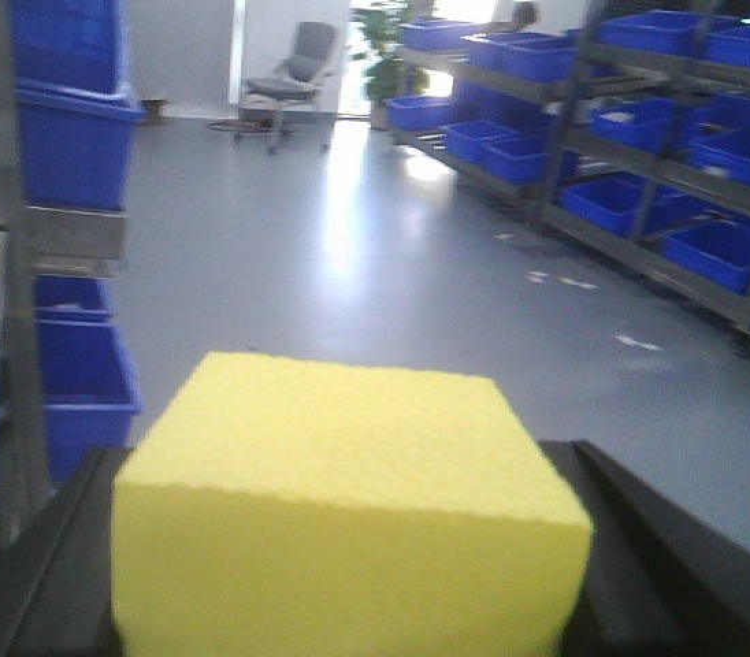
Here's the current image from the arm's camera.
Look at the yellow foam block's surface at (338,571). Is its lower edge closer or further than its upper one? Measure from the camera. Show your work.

Normal (right, down, forward): [0.08, 0.33, -0.94]
Result: Further.

